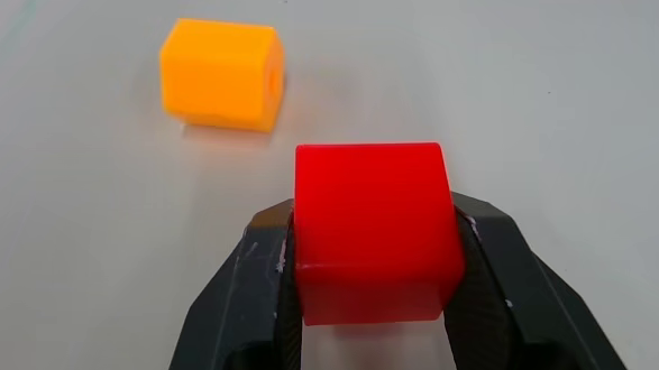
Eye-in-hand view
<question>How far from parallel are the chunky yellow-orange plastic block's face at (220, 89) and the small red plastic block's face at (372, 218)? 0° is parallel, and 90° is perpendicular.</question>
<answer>72°</answer>
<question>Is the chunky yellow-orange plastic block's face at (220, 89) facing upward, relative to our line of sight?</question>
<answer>no</answer>
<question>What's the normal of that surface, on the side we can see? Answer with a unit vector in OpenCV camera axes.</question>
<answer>(-0.06, 0.61, -0.79)</answer>
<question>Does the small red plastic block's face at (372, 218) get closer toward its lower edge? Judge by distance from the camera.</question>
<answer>yes</answer>
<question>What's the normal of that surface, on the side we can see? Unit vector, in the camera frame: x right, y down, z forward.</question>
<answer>(0.00, -0.56, -0.83)</answer>
